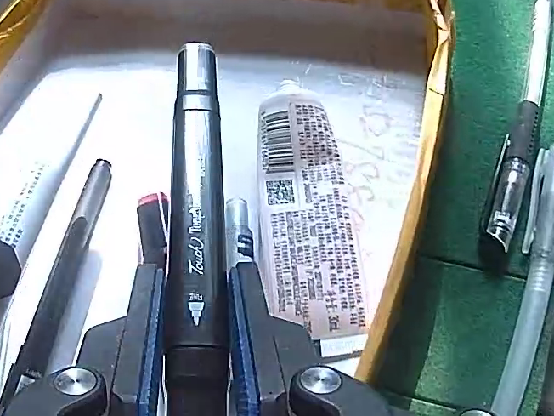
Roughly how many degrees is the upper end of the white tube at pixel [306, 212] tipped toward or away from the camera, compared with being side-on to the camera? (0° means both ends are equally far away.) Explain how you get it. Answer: Ends: upper [285, 82]; lower [322, 343]
Axis, lower to upper (right, down, forward): [-0.11, -0.92, 0.38]
Result: 23° away
